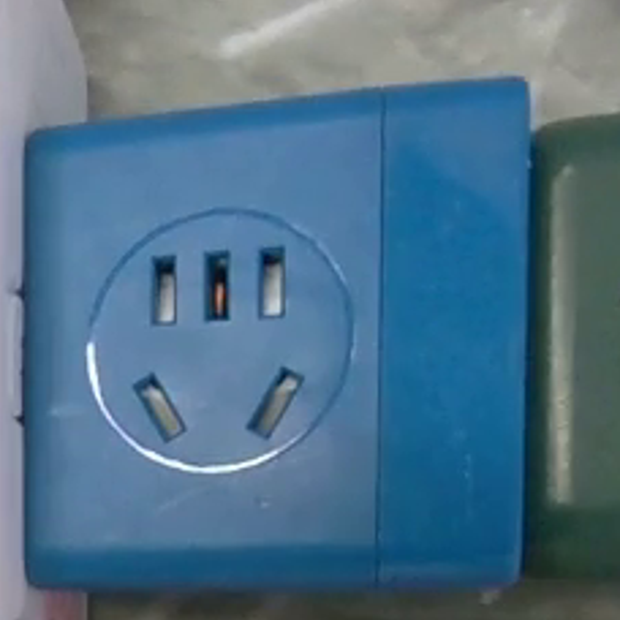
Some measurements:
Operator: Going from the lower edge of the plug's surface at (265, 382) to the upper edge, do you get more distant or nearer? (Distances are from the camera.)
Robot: More distant
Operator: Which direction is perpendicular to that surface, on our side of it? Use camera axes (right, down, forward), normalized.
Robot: x=0.01, y=-0.20, z=-0.98
